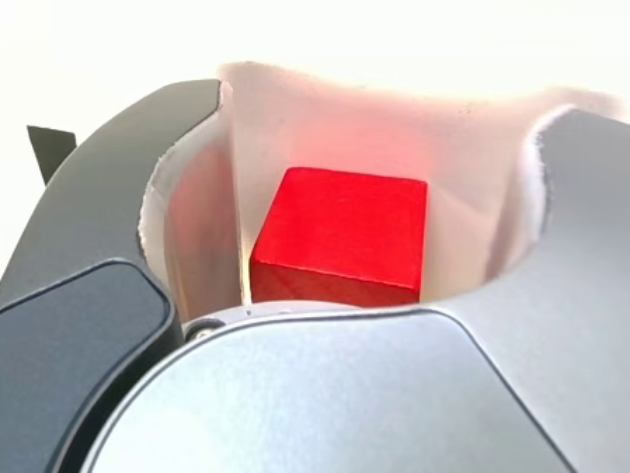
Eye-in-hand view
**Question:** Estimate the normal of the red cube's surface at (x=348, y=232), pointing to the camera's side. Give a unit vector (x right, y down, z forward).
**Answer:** [0.03, -0.76, -0.65]

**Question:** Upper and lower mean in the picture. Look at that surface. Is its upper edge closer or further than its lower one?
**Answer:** Further.

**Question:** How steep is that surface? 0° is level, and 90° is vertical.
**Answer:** 87°.

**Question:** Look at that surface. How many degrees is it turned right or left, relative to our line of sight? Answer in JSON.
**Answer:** {"direction": "right", "degrees": 6}

